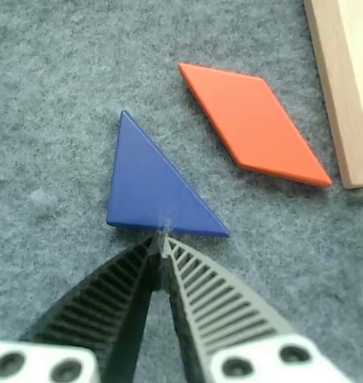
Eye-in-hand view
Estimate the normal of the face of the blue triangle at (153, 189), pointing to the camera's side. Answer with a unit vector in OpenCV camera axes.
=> x=-0.06, y=-0.17, z=-0.98
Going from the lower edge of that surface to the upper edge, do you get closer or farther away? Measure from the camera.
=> Farther away
